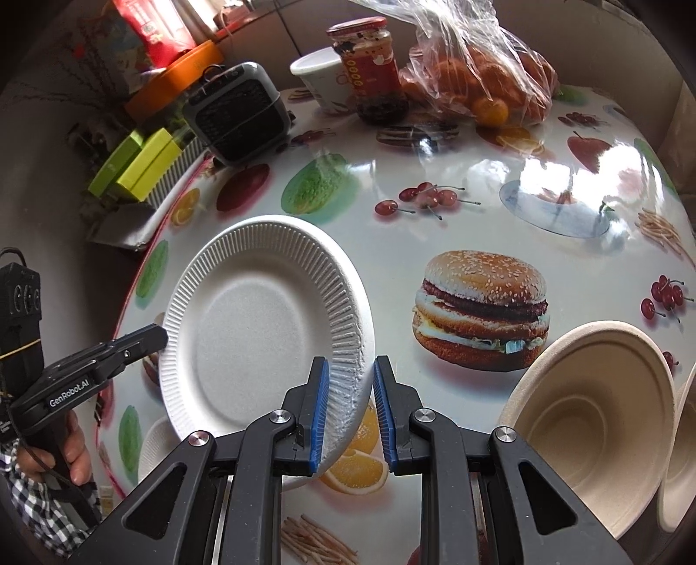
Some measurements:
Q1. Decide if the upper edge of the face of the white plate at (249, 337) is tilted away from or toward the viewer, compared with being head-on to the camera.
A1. Away from the viewer

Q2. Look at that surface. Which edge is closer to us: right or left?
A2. The right edge

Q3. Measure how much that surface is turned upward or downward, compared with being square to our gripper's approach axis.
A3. 31° upward

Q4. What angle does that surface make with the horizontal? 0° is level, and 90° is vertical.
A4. 8°

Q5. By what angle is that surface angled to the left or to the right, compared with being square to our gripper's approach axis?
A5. 25° to the left

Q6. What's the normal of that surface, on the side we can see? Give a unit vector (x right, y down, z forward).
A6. [-0.36, -0.31, -0.88]

